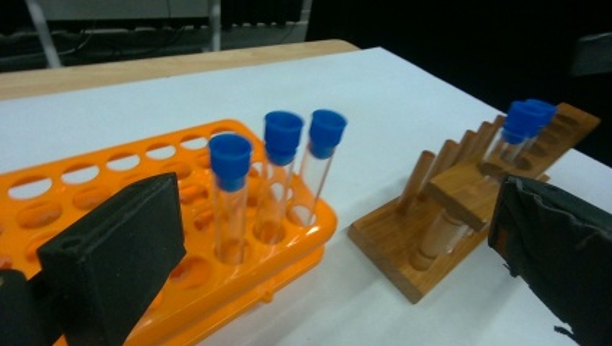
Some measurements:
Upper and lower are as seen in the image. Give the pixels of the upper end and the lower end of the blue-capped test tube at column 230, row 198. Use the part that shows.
column 230, row 133 and column 230, row 265

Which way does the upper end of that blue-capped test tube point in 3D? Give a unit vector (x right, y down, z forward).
[0.15, -0.77, -0.63]

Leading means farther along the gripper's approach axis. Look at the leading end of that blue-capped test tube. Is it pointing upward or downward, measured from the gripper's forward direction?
Down

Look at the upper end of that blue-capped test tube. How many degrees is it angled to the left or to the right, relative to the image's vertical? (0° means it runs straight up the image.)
0 degrees

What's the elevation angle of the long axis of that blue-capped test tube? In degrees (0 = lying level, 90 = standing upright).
87 degrees

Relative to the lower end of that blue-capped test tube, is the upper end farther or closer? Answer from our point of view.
Closer

